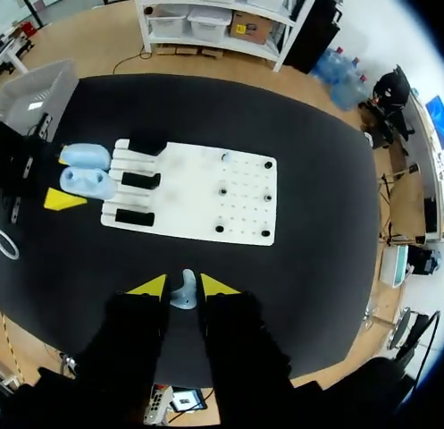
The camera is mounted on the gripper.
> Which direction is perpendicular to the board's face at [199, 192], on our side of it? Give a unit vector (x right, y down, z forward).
x=0.18, y=-0.09, z=-0.98
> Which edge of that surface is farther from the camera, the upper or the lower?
upper
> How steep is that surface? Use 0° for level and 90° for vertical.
0 deg
